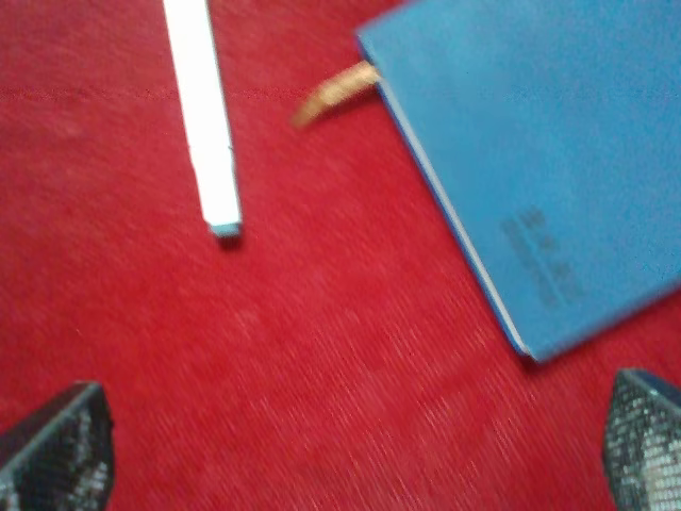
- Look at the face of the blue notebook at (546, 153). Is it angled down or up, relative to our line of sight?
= Up.
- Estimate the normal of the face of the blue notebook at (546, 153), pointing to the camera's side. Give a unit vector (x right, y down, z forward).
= [0.00, -0.07, -1.00]
